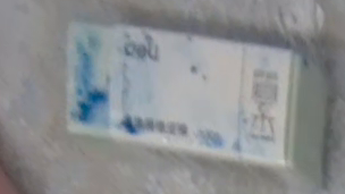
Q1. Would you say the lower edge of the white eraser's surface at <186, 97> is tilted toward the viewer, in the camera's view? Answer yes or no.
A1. Yes

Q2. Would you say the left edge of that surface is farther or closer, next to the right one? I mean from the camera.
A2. Farther

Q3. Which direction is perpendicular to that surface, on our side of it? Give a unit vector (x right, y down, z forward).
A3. x=-0.55, y=-0.29, z=-0.78

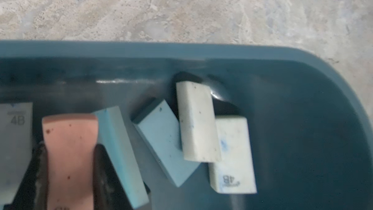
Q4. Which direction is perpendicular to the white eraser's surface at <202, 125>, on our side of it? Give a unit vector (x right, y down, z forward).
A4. x=0.80, y=-0.05, z=-0.60

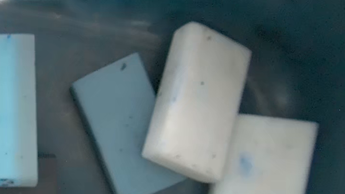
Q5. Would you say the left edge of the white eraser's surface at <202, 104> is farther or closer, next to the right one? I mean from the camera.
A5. Closer

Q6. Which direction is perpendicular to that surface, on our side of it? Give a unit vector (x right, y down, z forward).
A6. x=0.60, y=-0.09, z=-0.80

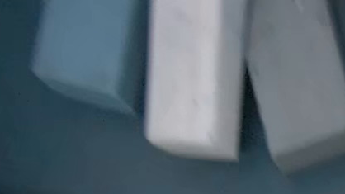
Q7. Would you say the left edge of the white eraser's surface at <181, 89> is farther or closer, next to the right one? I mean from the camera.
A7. Farther

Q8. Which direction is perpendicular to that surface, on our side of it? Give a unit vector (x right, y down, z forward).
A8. x=-0.65, y=-0.31, z=-0.69

